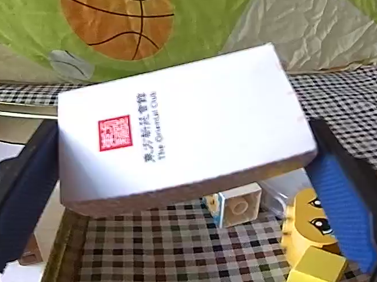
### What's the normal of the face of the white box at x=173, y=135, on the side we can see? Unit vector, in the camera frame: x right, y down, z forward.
x=-0.16, y=-0.33, z=-0.93

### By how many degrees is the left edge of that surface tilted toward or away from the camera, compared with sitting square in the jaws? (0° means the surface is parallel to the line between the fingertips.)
11° away

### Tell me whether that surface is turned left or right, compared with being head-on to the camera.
left

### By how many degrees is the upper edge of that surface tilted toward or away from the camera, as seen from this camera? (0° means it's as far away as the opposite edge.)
21° away

